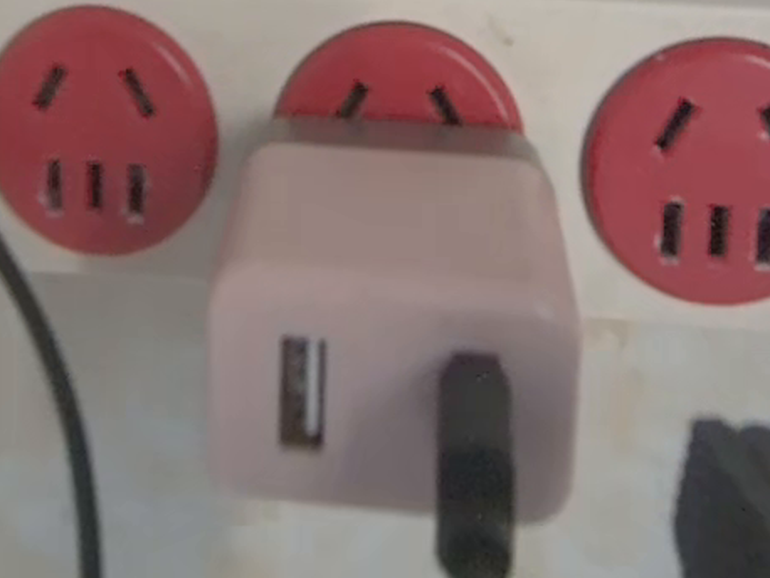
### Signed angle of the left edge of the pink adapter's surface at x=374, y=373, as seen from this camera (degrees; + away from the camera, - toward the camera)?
2

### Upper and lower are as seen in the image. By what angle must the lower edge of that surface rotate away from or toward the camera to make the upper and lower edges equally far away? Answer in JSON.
{"turn": "toward", "degrees": 31}

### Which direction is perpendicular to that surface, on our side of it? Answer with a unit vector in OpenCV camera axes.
[-0.02, 0.46, -0.89]

